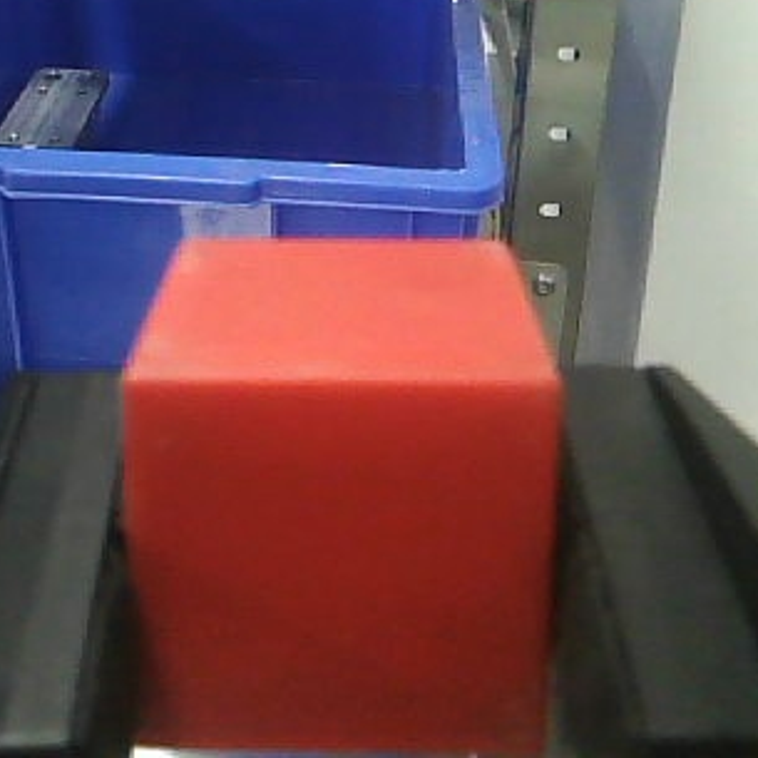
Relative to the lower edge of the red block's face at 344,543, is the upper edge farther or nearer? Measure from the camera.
Nearer.
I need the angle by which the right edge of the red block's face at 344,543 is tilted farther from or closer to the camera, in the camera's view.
6° farther from the camera.
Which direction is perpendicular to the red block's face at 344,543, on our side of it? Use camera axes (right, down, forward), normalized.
[0.10, 0.58, -0.81]
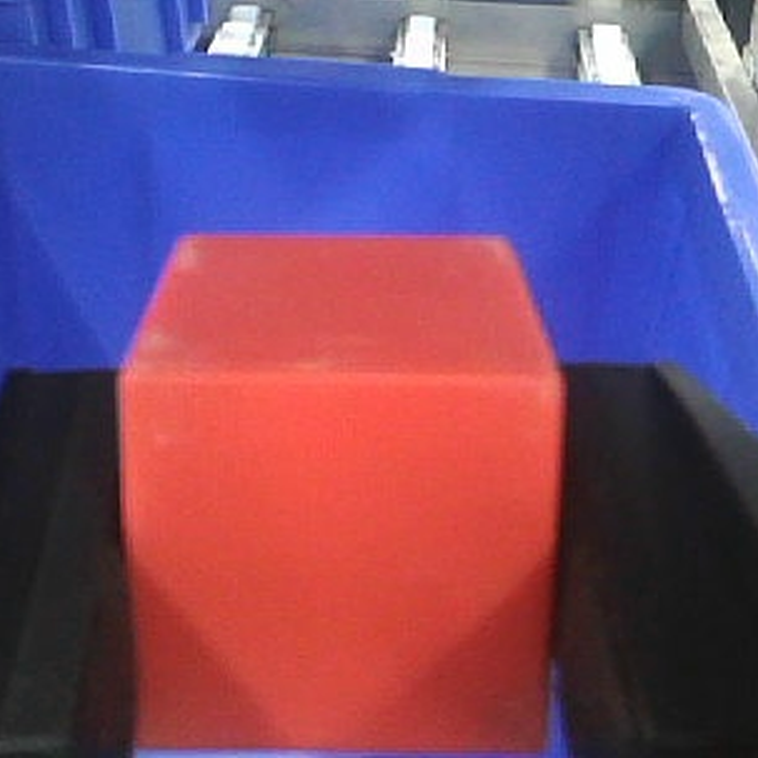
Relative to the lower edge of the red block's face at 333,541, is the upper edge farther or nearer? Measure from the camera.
Nearer.
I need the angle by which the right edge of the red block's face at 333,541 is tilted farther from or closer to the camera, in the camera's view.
4° farther from the camera.
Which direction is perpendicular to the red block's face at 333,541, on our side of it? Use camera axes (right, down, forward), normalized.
[0.09, 0.47, -0.88]
